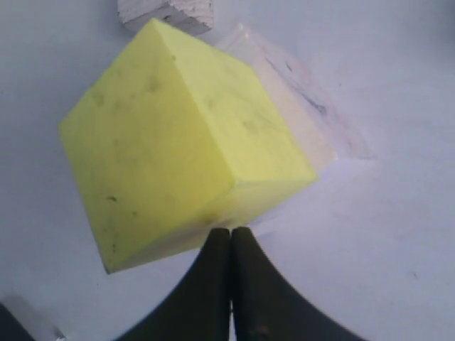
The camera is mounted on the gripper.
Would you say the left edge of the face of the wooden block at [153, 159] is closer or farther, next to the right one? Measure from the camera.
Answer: farther
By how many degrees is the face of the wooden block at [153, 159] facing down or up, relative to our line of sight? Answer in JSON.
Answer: {"direction": "up", "degrees": 3}
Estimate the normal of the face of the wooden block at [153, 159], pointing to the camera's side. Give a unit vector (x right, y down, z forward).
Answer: [-0.55, -0.01, -0.83]
